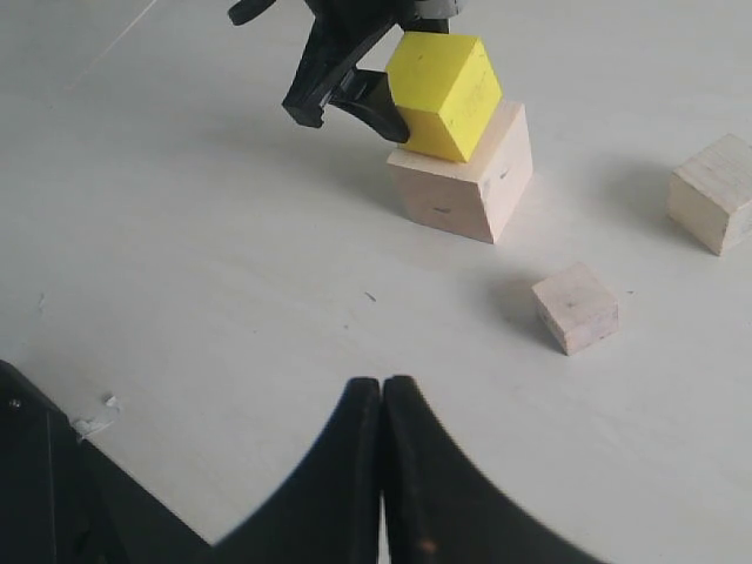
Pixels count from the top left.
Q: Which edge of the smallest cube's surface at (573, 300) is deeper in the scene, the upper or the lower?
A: Upper.
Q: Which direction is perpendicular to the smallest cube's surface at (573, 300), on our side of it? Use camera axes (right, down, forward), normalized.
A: [-0.32, -0.50, -0.80]
